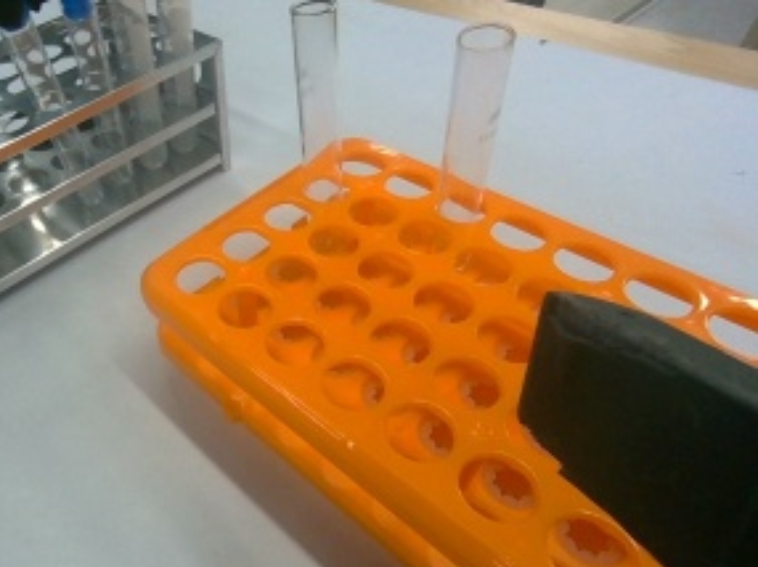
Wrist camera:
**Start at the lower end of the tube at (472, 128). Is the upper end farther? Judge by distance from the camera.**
no

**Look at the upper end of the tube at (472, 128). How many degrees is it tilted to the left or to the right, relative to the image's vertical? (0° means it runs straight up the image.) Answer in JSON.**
{"direction": "right", "degrees": 10}

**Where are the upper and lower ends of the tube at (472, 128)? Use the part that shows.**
(491, 24) and (454, 221)

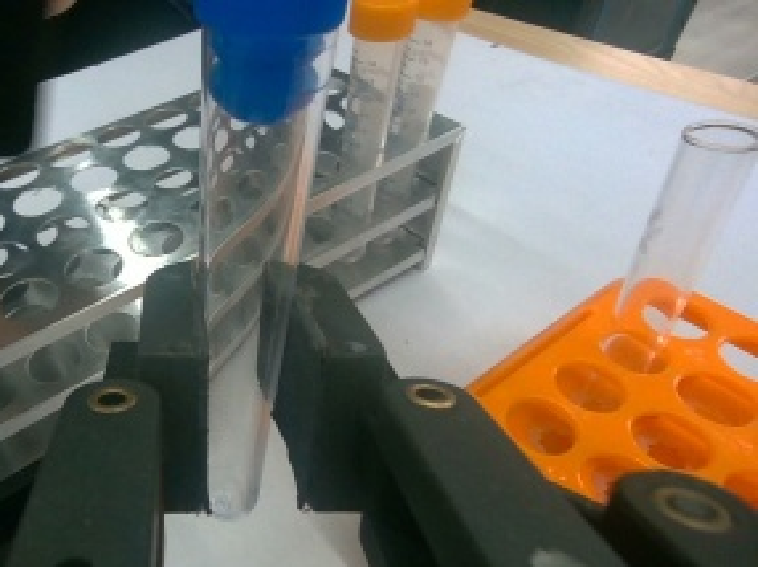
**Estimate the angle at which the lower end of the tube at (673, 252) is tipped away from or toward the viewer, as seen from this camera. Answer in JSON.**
{"direction": "away", "degrees": 41}

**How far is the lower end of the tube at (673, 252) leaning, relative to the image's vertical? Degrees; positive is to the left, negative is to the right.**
22

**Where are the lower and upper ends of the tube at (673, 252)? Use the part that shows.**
(628, 367) and (725, 124)

